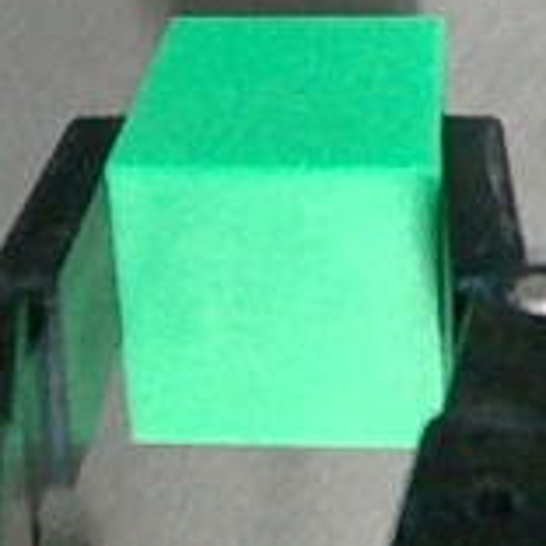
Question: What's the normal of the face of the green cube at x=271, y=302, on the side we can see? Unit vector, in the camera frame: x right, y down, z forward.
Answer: (-0.15, 0.56, -0.82)

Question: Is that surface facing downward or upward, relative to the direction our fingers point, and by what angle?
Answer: downward by 7°

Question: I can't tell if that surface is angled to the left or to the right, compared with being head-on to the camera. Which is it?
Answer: to the left

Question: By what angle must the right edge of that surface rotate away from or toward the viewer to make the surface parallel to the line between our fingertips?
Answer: turn it away from the viewer by 5°

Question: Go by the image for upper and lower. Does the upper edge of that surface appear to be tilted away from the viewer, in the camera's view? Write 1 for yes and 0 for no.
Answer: 0

